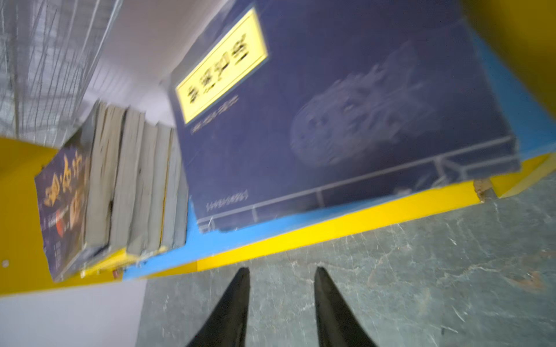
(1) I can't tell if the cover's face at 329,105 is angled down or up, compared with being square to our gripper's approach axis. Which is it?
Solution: Up.
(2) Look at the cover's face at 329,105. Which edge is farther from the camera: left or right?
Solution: Left.
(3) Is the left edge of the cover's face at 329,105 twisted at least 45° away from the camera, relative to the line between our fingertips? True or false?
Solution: False.
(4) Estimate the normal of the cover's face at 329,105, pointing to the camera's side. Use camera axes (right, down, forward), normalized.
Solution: (-0.59, 0.09, -0.80)
